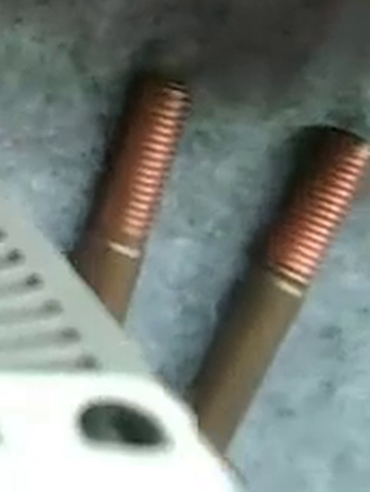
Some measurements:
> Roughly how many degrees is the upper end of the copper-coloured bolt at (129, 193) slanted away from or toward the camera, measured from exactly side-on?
toward the camera by 10°
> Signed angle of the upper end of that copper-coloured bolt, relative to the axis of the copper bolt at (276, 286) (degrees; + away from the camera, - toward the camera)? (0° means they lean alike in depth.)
-6
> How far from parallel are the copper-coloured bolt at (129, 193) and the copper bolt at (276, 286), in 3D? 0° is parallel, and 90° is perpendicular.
10°
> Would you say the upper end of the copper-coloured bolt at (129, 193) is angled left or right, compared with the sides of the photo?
right
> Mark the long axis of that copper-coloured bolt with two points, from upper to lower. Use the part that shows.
(165, 80) and (93, 308)
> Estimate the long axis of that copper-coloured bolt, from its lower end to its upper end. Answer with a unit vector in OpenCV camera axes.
(0.33, -0.92, -0.20)
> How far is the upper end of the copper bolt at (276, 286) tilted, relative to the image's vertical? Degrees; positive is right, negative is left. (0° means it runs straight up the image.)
28
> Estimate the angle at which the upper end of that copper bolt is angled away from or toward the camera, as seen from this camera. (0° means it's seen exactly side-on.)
toward the camera by 5°
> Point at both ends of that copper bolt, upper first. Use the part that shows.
(355, 136) and (197, 435)
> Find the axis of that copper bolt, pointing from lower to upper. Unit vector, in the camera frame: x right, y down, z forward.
(0.46, -0.88, -0.09)
